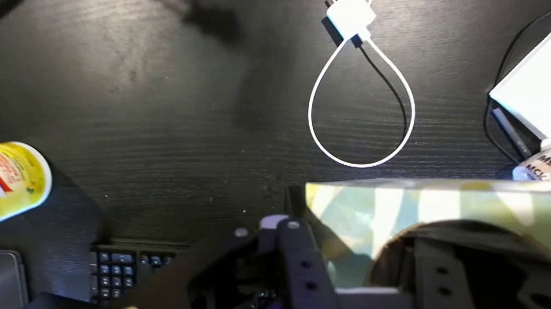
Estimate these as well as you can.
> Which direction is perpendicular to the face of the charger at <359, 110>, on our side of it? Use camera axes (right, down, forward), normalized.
(-0.03, 0.15, -0.99)
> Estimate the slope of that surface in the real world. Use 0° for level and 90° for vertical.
0°.
